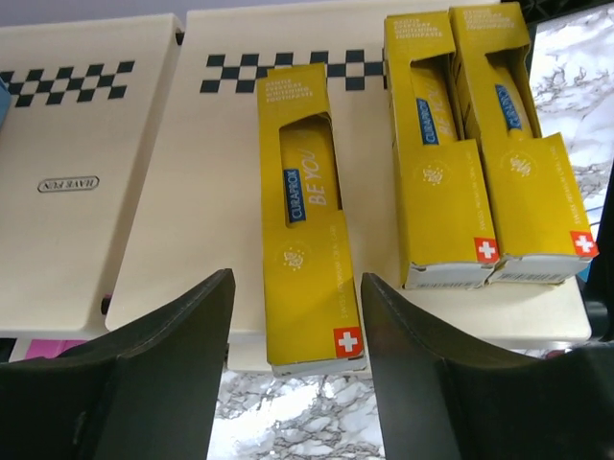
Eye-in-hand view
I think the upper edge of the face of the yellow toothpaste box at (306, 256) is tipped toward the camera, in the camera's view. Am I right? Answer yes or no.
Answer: no
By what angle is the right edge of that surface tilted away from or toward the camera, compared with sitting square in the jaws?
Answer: toward the camera by 4°
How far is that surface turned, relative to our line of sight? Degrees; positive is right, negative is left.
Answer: -5
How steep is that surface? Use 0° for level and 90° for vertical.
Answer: 2°
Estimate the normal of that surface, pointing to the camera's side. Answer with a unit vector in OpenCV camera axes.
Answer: [-0.08, -0.46, -0.89]
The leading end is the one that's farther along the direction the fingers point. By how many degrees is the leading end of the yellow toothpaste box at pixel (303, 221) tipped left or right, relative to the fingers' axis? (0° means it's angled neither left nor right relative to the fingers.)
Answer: left by 5°
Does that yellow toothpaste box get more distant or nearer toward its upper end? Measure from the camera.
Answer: more distant
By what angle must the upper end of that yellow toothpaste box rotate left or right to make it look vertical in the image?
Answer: turn it right by 5°
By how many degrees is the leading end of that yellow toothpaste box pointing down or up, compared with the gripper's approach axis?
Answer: up by 11°
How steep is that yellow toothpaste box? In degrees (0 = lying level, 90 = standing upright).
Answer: 3°
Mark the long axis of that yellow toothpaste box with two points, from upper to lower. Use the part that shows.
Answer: (290, 66) and (316, 373)
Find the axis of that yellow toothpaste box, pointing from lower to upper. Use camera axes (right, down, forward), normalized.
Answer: [-0.08, -0.87, 0.49]
